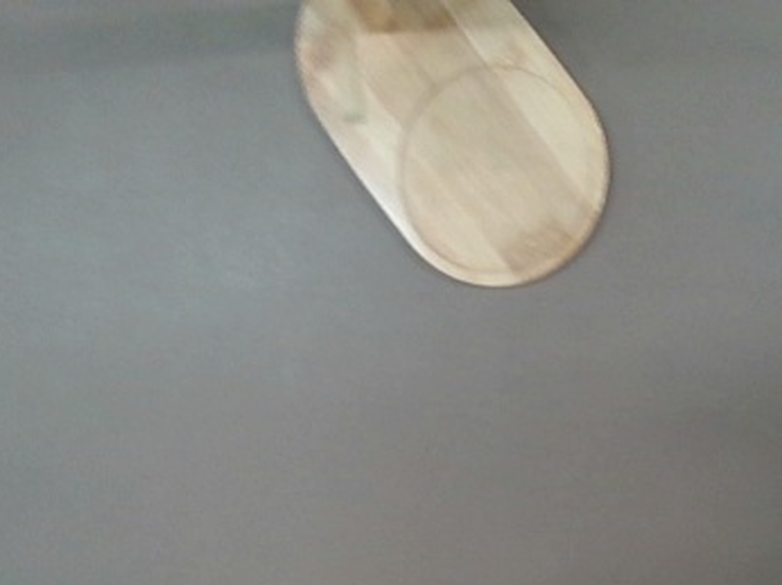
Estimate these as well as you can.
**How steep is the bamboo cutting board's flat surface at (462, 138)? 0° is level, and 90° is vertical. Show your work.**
Normal (right, down, forward): x=-0.17, y=-0.01, z=-0.99
Up: x=-0.16, y=-0.02, z=-0.99
Result: 1°

